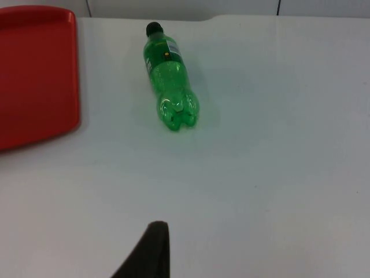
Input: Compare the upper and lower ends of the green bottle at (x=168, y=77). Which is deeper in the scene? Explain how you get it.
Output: Ends: lower (x=183, y=129); upper (x=152, y=22)
Axis, upper to lower (right, down, forward): x=0.23, y=0.79, z=-0.57
Result: the upper end
